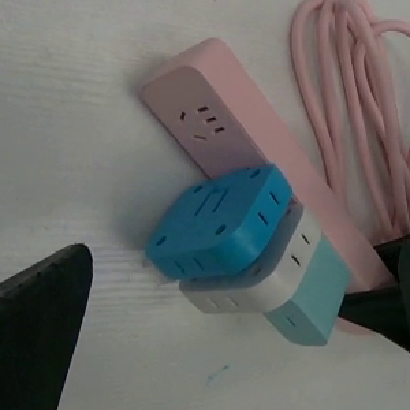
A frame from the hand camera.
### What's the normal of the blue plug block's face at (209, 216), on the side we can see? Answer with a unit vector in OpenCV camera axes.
[-0.59, -0.69, -0.41]

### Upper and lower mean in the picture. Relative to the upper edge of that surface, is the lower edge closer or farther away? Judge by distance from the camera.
closer

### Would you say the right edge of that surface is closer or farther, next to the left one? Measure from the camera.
closer

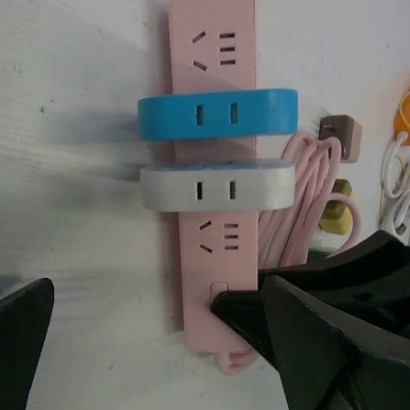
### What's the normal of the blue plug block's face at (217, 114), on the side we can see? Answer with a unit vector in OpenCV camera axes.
[0.01, 0.19, -0.98]

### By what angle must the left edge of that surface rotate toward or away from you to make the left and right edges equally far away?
turn it away from me by 2 degrees

